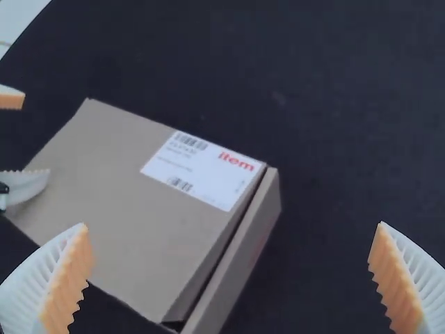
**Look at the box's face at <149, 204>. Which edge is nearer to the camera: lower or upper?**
The lower edge.

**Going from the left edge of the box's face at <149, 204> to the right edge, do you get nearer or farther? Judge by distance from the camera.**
Nearer.

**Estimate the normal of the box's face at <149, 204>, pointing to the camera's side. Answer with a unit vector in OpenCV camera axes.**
x=-0.21, y=-0.45, z=-0.87

